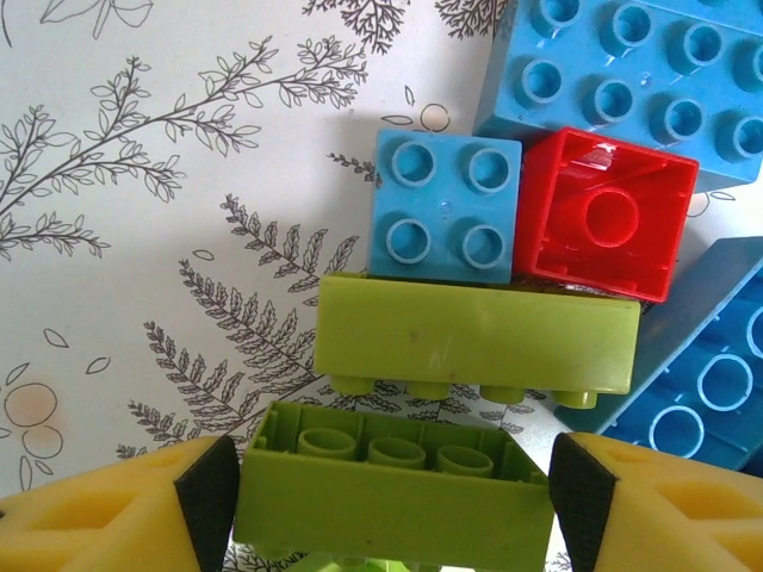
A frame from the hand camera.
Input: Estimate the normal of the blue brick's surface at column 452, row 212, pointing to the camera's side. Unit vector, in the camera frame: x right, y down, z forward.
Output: x=0.06, y=0.03, z=-1.00
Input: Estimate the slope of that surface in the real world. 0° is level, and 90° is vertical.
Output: 2 degrees
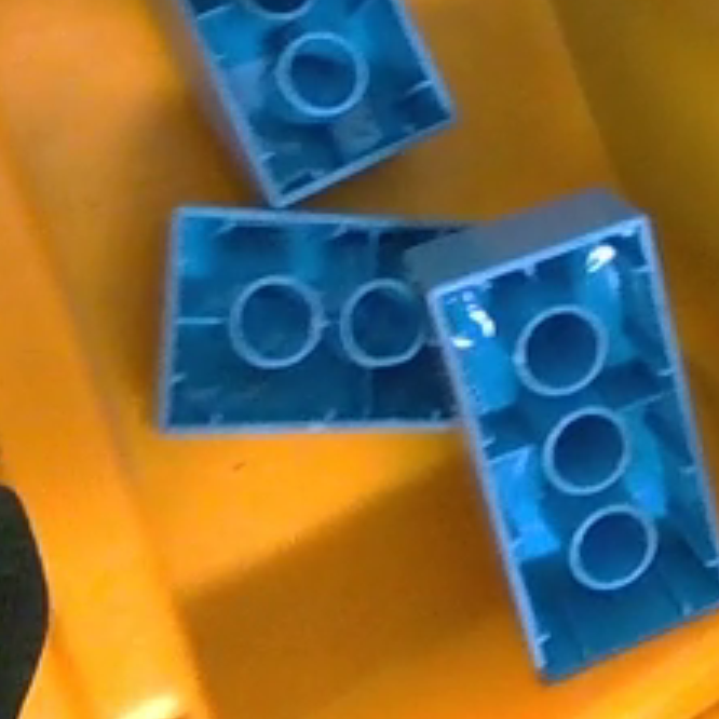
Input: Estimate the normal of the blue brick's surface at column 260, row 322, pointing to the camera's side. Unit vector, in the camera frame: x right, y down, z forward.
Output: x=0.25, y=-0.04, z=-0.97
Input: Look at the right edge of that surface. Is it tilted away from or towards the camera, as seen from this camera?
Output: away
